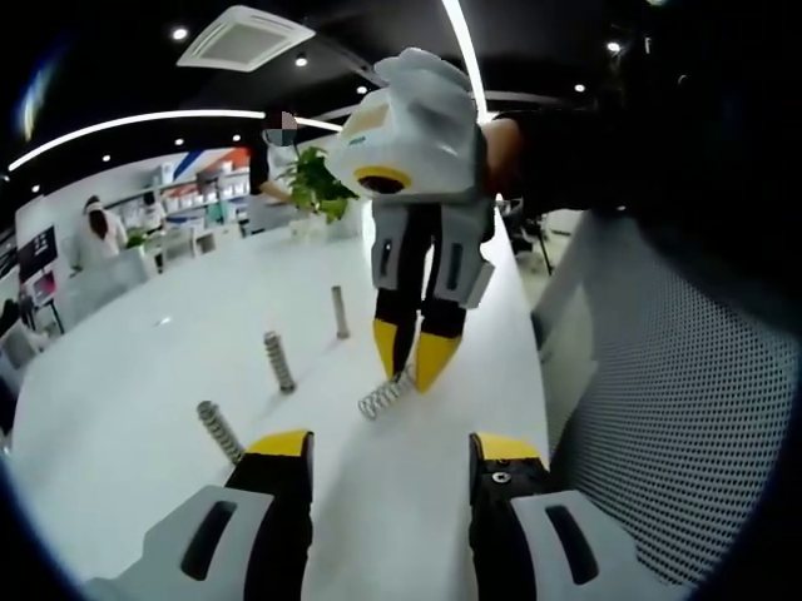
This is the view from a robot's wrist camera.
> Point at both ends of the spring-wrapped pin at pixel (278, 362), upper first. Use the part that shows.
(268, 332) and (290, 392)
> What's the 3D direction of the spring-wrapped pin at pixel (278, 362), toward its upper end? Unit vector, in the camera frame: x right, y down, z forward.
(-0.05, -0.91, -0.42)
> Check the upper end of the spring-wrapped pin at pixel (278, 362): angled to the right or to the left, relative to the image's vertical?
left
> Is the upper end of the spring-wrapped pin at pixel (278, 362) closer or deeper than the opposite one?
closer
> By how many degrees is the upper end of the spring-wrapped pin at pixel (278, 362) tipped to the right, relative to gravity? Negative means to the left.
0
